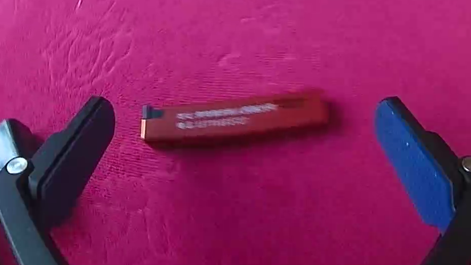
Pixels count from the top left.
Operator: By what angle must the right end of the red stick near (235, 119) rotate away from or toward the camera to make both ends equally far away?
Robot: Turn it away from the camera by 3 degrees.
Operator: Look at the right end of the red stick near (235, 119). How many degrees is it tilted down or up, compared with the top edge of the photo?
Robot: Up by 9 degrees.
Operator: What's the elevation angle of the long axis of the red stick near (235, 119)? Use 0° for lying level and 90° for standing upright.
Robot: 1 degree.
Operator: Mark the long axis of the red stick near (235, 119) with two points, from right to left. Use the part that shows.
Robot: (329, 101) and (139, 130)
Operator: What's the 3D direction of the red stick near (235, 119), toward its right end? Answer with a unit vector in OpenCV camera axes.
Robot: (0.99, -0.15, -0.05)
